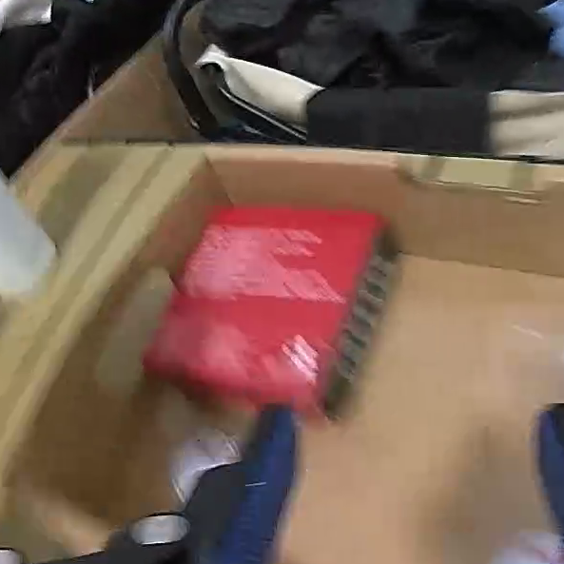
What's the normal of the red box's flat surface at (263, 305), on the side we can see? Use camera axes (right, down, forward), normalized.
x=-0.38, y=-0.58, z=-0.72

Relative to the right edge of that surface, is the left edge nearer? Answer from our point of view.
no

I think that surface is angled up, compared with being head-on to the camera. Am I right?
yes

